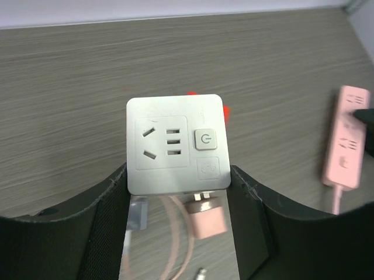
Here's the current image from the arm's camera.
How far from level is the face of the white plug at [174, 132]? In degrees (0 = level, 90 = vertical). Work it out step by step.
Normal (right, down, forward): x=0.05, y=-0.25, z=-0.97
Up: x=0.27, y=-0.31, z=-0.91
Result: 14 degrees
